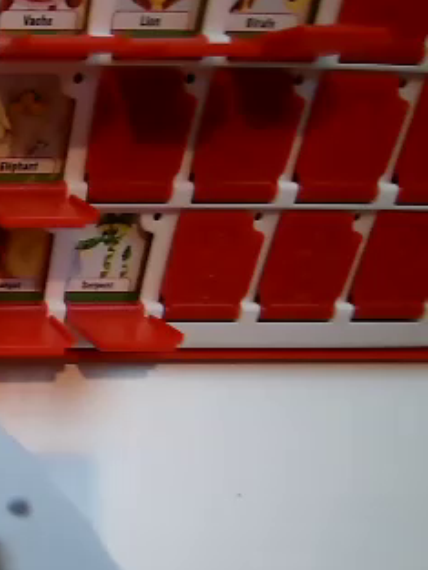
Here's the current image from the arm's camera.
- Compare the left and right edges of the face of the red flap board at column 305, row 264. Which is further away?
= The right edge.
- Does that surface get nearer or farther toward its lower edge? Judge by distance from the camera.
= Farther.
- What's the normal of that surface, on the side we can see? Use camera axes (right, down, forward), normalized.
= [0.45, 0.37, -0.82]
